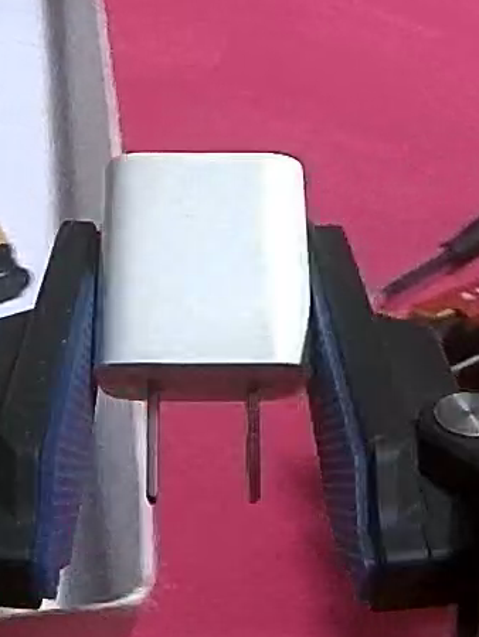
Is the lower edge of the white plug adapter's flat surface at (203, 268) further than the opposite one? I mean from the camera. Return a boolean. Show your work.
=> Normal (right, down, forward): x=0.02, y=-0.31, z=-0.95
Result: false
